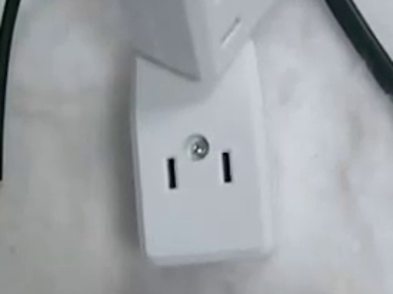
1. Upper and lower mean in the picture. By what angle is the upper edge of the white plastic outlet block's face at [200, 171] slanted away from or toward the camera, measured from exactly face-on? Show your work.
Normal (right, down, forward): [-0.24, -0.13, -0.96]
Result: 6° away
